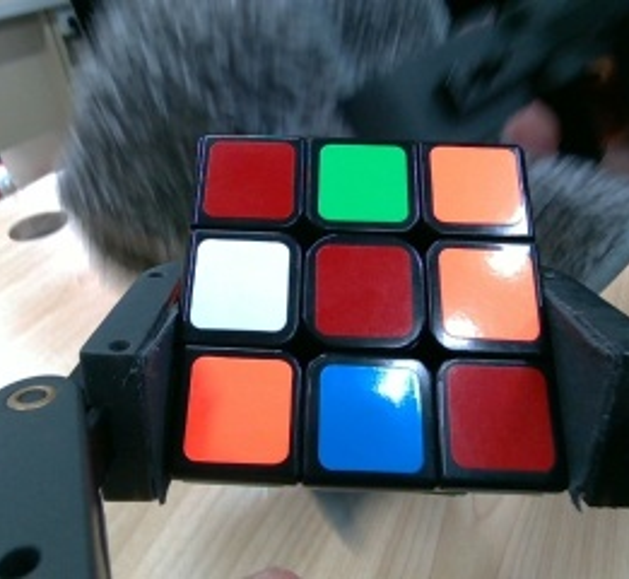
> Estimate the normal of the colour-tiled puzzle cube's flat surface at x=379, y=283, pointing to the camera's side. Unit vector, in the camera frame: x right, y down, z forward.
[-0.02, -0.27, -0.96]
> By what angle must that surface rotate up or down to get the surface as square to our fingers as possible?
Turn it down by 33 degrees.
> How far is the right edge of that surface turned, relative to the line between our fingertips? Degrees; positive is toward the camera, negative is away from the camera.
3
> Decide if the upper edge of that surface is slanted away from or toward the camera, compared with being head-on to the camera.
Away from the camera.
